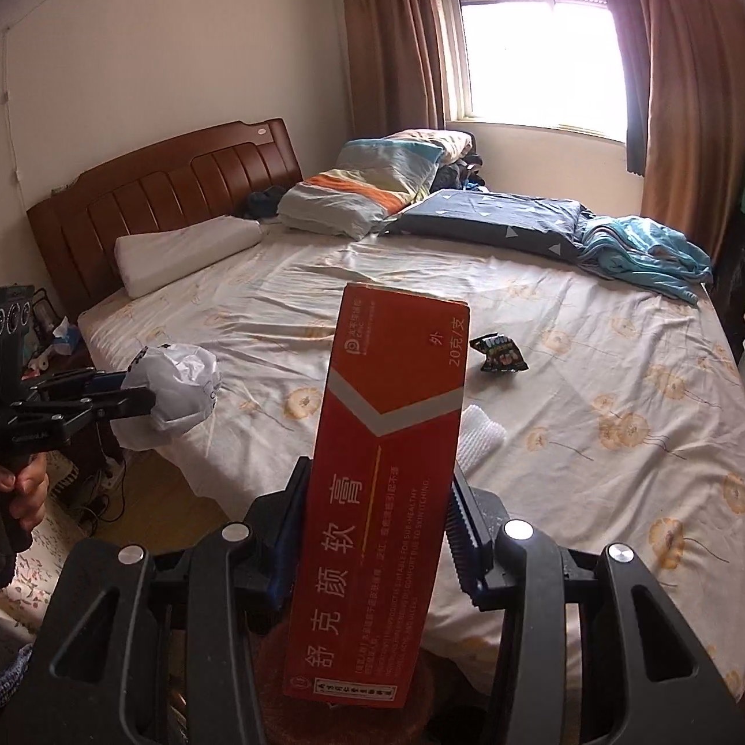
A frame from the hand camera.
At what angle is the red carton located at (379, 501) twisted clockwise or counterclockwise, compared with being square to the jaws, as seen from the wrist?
9° clockwise.

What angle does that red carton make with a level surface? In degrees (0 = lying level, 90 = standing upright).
36°.

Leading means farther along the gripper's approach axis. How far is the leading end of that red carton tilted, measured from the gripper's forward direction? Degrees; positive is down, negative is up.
-64

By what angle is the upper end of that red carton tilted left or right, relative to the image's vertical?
9° right.

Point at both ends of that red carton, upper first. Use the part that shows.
(407, 290) and (344, 706)

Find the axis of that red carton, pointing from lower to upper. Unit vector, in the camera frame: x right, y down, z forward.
(0.14, -0.97, 0.21)

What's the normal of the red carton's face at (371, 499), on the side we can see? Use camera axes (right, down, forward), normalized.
(0.03, -0.21, -0.98)

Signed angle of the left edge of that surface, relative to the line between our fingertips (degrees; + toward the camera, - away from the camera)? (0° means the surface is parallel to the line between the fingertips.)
1

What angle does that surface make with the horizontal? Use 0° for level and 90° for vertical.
40°.

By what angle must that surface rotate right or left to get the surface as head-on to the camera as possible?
Turn it 2° left.

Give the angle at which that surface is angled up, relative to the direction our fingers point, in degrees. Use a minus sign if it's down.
26

